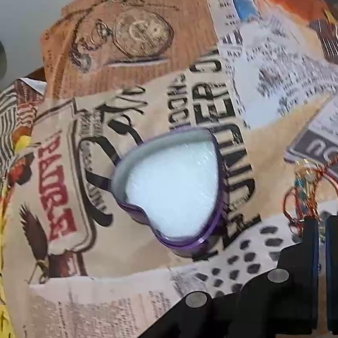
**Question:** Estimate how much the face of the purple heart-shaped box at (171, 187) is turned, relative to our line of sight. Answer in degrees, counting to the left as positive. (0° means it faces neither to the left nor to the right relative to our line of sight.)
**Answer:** 22

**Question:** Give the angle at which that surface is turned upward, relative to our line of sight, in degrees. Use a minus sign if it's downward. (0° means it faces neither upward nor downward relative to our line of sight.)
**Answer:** 29

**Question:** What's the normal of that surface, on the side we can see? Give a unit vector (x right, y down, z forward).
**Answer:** (-0.32, -0.52, -0.79)

